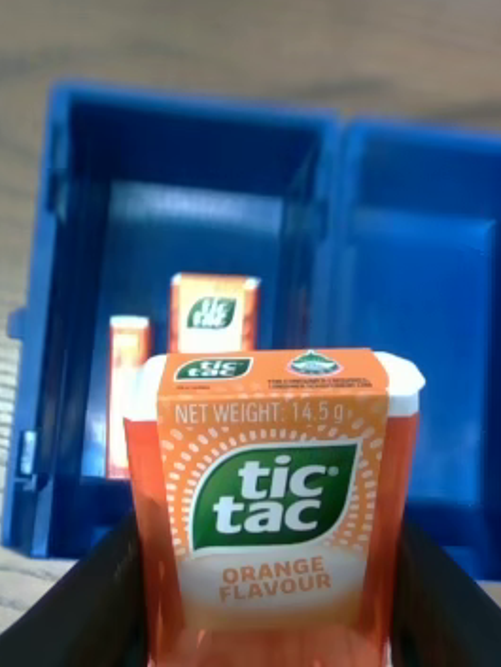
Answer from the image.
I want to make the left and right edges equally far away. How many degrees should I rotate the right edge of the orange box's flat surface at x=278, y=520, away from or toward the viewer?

turn it toward the viewer by 4 degrees

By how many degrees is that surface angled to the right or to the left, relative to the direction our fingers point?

to the right by 5 degrees

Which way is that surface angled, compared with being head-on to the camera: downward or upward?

downward

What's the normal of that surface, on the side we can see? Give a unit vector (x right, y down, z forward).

[0.01, 0.30, -0.95]

